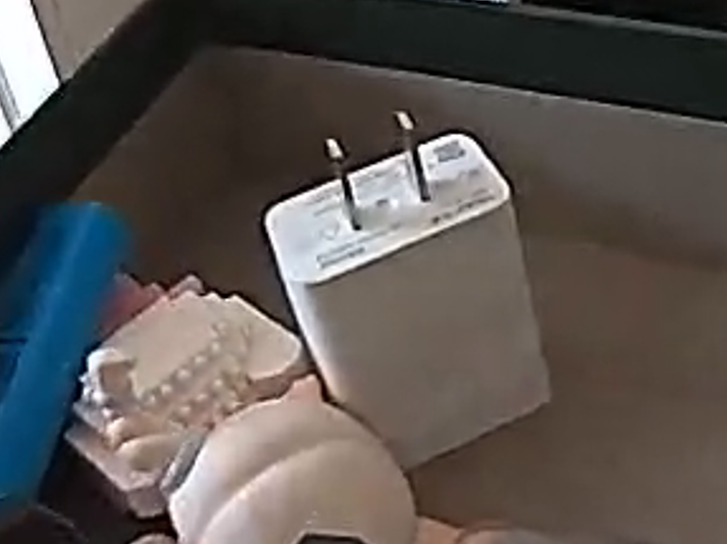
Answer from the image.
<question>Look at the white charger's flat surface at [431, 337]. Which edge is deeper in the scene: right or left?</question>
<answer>the right edge</answer>
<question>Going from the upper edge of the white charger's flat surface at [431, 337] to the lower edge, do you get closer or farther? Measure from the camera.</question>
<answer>farther</answer>
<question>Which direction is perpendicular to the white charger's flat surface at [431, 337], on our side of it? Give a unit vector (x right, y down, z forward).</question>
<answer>x=0.37, y=0.52, z=-0.77</answer>
